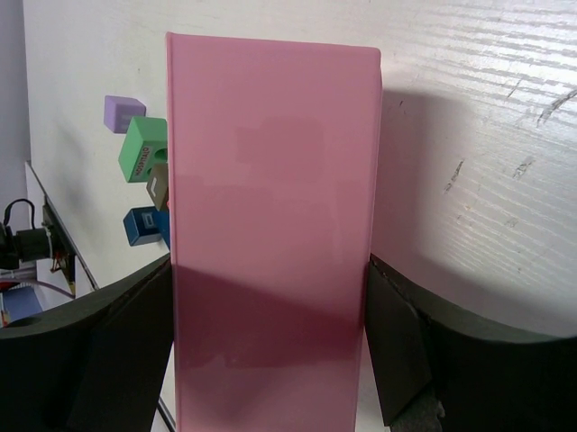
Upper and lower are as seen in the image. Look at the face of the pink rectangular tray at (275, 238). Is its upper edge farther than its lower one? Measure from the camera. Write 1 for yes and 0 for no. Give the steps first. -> Normal (right, down, forward): [0.06, 0.16, -0.99]
Result: 0
